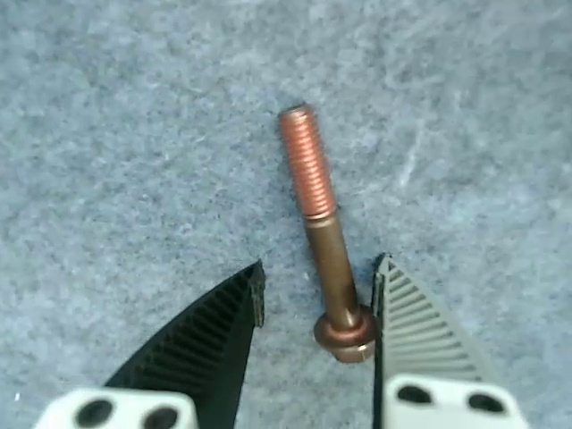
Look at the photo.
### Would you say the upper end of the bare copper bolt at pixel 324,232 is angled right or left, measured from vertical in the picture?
left

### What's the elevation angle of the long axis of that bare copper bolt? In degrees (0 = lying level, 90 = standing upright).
2 degrees

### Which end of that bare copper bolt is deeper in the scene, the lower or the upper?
the lower end

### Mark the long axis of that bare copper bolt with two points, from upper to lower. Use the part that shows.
294,107 and 355,362

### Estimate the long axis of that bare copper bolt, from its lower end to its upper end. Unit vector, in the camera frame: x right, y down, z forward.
[-0.24, -0.88, -0.40]

